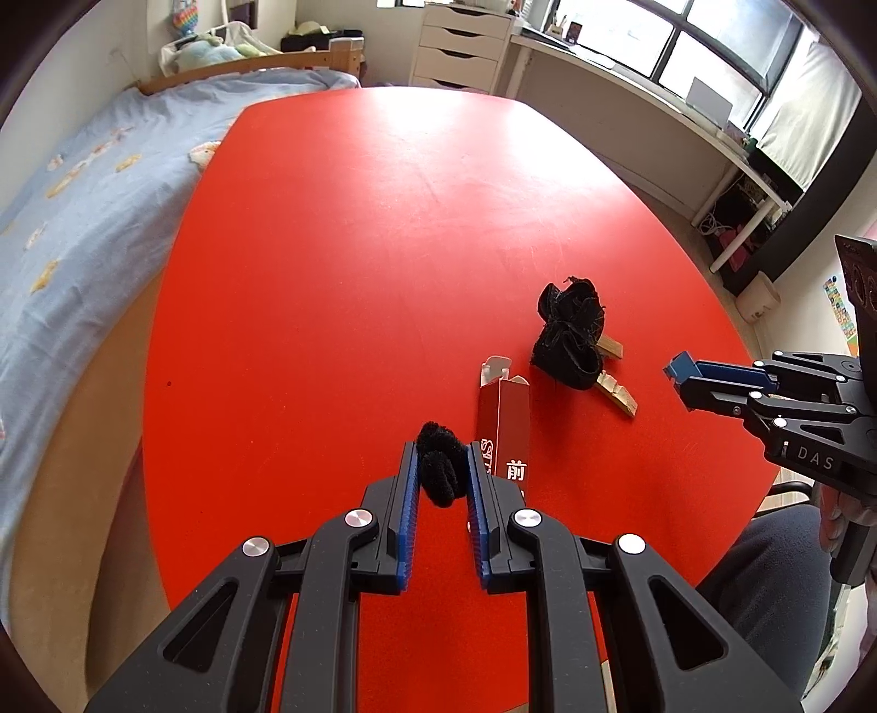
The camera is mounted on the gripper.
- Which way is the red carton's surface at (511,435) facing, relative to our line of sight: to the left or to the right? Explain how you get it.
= Normal (right, down, forward): x=0.17, y=-0.50, z=-0.85
Result: right
